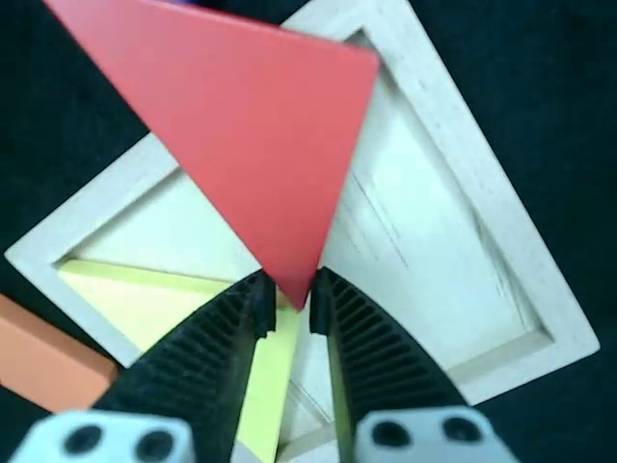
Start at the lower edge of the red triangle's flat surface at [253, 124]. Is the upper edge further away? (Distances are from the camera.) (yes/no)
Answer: no
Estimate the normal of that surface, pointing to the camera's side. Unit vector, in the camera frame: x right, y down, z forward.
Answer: (0.02, 0.46, -0.89)
